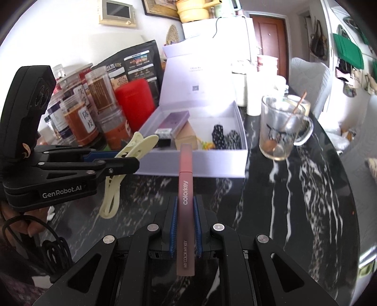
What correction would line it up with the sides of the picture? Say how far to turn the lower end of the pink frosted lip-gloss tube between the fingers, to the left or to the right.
0°
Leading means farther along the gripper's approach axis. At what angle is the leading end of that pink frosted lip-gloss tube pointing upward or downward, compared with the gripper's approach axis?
Up by 37°
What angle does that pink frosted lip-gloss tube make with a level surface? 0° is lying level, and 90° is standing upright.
8°
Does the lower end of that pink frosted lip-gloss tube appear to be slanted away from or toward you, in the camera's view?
Toward
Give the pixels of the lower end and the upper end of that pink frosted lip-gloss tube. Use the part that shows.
(185, 275) and (186, 143)
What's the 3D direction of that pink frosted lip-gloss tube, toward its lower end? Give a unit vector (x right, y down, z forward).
[0.01, 0.75, -0.66]
